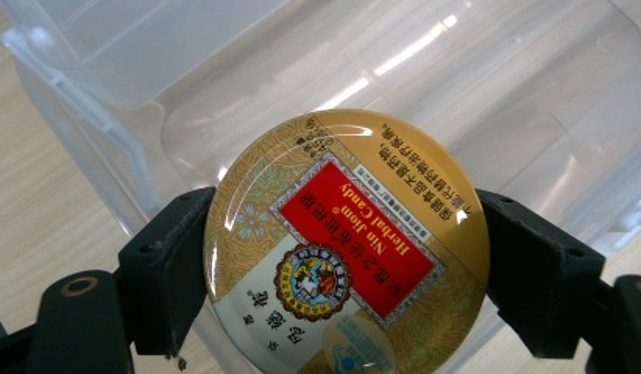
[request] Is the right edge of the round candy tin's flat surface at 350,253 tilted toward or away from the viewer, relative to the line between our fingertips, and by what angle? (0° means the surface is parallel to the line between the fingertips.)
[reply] away by 1°
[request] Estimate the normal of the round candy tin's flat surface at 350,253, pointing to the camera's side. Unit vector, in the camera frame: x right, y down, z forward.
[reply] [0.04, -0.08, -1.00]
